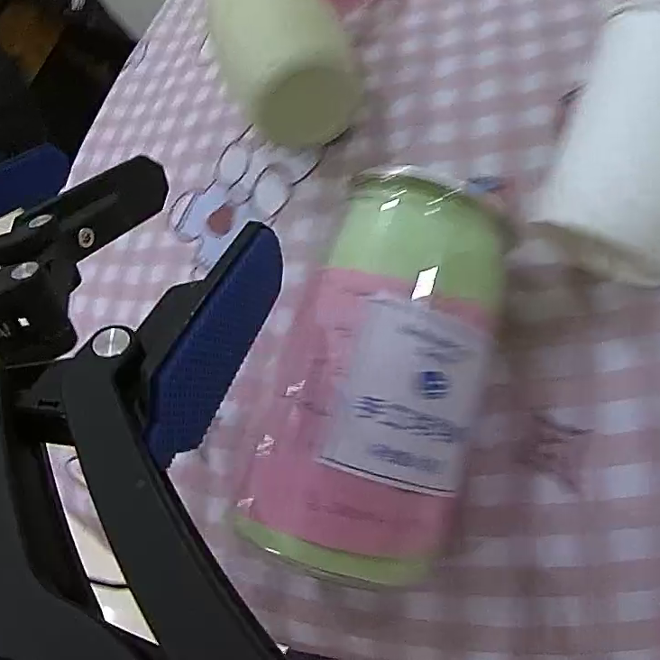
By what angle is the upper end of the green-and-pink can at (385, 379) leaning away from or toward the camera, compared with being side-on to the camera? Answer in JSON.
{"direction": "away", "degrees": 3}
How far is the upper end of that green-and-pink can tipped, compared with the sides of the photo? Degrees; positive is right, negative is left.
13
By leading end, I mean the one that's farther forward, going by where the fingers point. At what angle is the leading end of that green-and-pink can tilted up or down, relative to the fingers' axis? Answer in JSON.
{"direction": "up", "degrees": 39}
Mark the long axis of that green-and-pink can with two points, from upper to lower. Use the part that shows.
(433, 173) and (342, 579)
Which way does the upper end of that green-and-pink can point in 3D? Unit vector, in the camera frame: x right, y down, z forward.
x=0.27, y=-0.96, z=0.10
